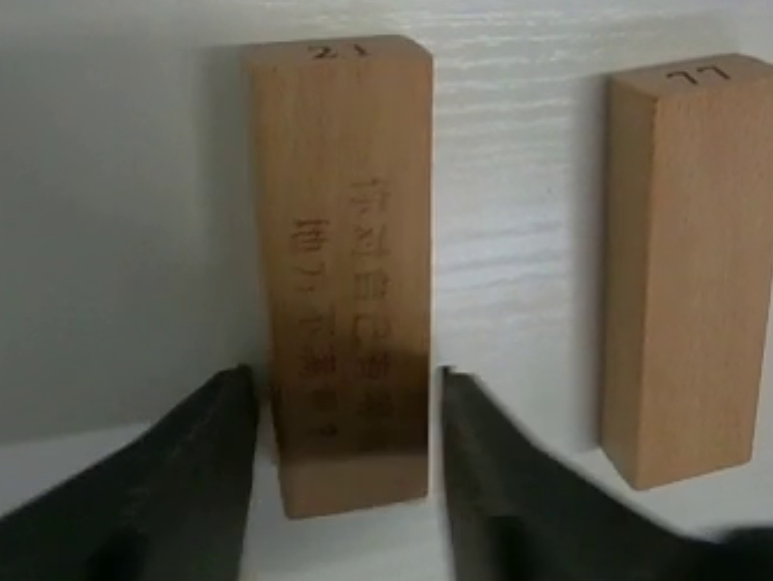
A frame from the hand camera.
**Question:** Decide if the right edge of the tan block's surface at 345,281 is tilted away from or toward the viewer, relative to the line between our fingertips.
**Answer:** Away from the viewer

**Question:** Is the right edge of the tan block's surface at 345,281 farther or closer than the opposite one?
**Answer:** Farther

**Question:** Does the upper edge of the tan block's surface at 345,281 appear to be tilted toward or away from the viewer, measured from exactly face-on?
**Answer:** Toward the viewer

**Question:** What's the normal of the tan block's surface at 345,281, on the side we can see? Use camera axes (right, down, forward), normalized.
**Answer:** [0.20, 0.43, -0.88]

